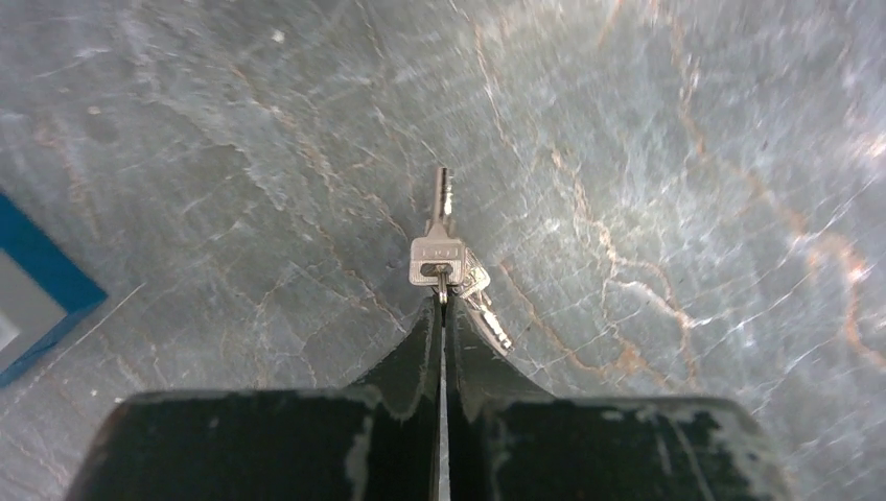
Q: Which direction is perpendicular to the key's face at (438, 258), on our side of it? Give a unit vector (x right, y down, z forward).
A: (-0.29, -0.14, -0.95)
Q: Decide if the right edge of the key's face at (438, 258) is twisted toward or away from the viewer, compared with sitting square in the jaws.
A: toward
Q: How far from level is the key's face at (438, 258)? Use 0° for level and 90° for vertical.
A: 26 deg
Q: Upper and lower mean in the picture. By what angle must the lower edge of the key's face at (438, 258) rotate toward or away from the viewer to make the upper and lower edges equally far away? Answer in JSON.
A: {"turn": "away", "degrees": 8}
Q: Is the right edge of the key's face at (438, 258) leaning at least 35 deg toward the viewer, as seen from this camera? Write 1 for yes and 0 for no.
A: 0
